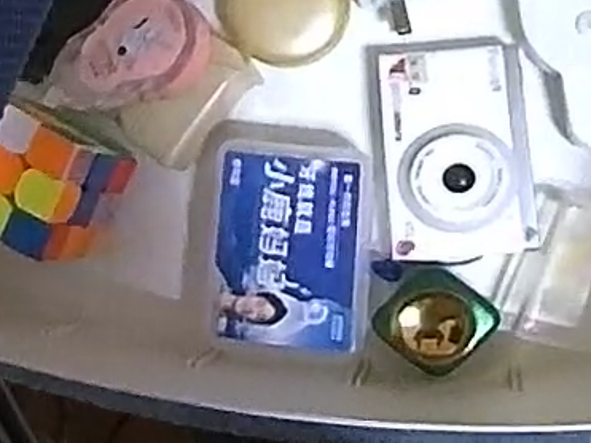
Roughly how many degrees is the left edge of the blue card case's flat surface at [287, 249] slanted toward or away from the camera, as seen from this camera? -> Away from the camera by 10 degrees.
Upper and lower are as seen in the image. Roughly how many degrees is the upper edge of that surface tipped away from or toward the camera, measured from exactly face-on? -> Toward the camera by 2 degrees.
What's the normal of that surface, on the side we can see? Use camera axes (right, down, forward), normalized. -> [-0.17, 0.00, -0.99]
